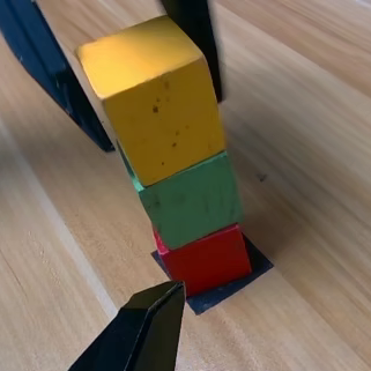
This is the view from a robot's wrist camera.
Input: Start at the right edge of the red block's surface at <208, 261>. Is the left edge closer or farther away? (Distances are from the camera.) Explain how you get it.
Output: Normal (right, down, forward): (0.23, 0.59, -0.77)
Result: Closer.
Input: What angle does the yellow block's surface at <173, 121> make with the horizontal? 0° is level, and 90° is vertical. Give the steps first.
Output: Normal (right, down, forward): (0.28, 0.53, -0.80)
Up: (-0.26, -0.70, -0.67)
Result: 85°.
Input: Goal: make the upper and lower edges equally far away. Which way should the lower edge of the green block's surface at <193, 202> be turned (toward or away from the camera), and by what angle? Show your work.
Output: Normal (right, down, forward): (0.26, 0.55, -0.79)
Result: Turn it 37° toward the camera.
